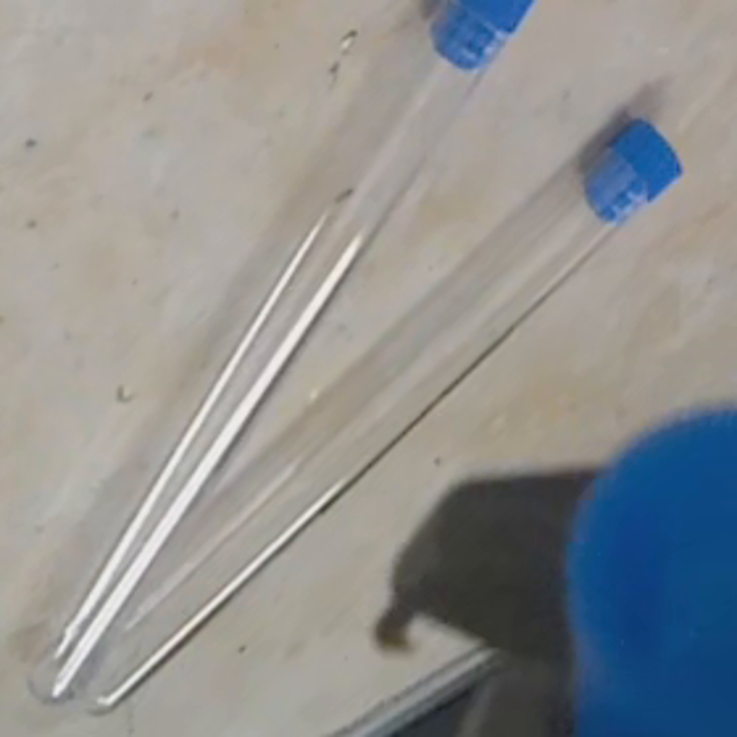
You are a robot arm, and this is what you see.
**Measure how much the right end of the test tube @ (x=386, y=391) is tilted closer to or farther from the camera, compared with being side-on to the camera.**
Farther by 5 deg.

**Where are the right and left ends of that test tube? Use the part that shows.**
(x=657, y=128) and (x=77, y=691)

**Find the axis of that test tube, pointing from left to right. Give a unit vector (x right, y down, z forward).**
[0.76, -0.65, 0.09]

